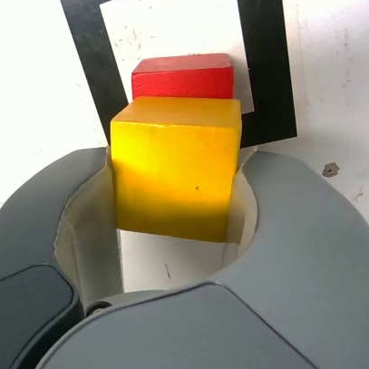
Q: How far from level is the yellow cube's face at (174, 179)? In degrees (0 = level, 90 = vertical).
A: 9°
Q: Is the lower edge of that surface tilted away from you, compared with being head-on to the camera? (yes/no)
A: Yes
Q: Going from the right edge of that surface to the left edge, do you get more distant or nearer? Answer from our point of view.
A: More distant
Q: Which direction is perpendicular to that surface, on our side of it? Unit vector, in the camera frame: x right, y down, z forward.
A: [-0.13, 0.34, -0.93]
